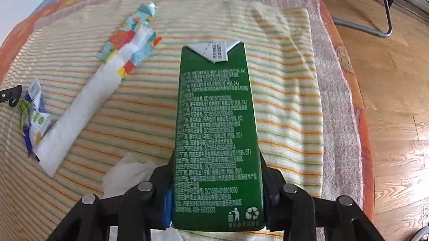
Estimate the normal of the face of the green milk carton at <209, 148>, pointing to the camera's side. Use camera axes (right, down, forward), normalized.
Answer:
[-0.07, -0.39, -0.92]
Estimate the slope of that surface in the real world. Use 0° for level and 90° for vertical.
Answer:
1 deg.
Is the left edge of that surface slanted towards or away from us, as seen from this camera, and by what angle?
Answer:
Away by 6 deg.
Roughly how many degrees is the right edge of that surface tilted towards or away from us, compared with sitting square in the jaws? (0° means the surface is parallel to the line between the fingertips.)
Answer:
Towards by 4 deg.
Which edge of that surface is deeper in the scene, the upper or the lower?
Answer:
Upper.
